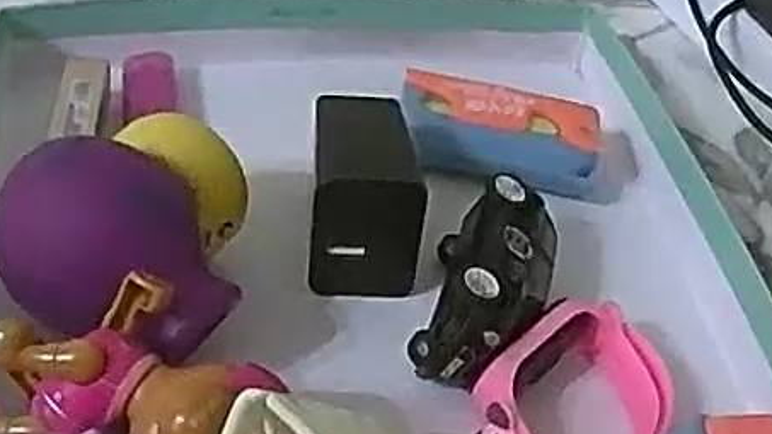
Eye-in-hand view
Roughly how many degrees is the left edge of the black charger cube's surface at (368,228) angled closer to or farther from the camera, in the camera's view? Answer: Closer by 5°.
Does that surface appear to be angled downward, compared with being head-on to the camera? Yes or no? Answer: Yes.
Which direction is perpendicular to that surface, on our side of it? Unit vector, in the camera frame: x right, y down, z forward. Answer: (0.08, 0.58, -0.81)
